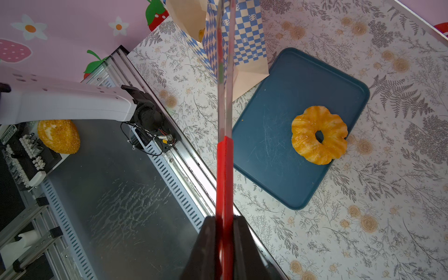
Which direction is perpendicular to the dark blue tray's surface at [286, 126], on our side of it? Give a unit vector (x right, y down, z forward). [-0.14, -0.14, -0.98]
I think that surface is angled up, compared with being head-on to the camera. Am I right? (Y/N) Y
